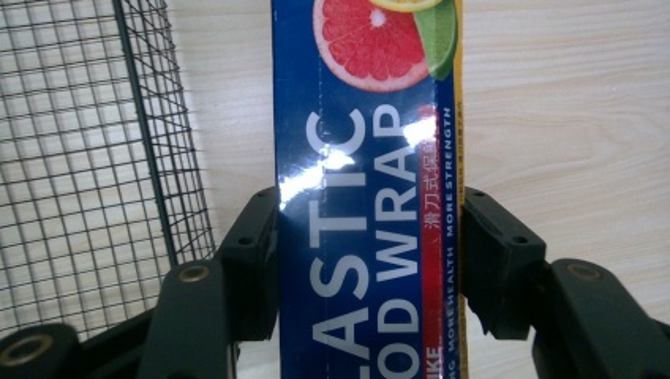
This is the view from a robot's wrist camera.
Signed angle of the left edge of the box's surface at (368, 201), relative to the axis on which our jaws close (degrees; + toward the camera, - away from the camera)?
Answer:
1
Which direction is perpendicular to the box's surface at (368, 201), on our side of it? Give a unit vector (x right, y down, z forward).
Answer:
(0.02, -0.02, -1.00)
